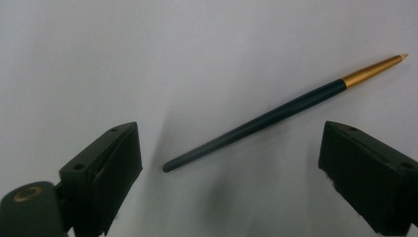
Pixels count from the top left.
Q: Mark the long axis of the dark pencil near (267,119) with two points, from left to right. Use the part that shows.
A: (162,169) and (406,53)
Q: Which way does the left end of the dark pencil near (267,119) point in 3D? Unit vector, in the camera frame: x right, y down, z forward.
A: [-0.90, 0.43, 0.00]
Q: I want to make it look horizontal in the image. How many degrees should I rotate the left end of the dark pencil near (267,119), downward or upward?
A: Turn it upward by 26 degrees
